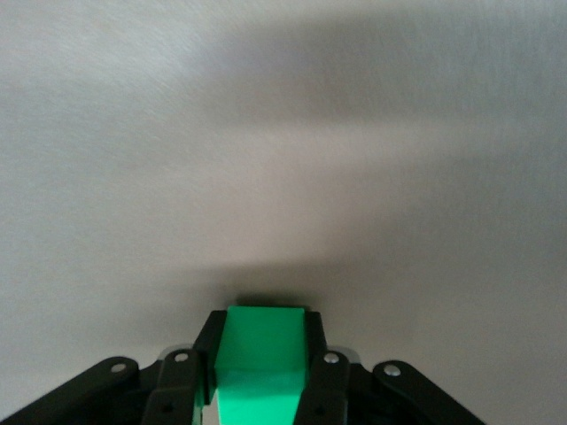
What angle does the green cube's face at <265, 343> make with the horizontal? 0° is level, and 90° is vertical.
80°
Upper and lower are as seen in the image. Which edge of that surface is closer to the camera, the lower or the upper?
the lower edge
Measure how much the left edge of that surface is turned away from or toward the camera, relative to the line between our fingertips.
4° toward the camera
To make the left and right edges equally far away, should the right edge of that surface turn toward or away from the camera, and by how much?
turn it 1° toward the camera
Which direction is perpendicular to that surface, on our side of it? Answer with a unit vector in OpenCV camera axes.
x=0.05, y=-0.85, z=-0.53
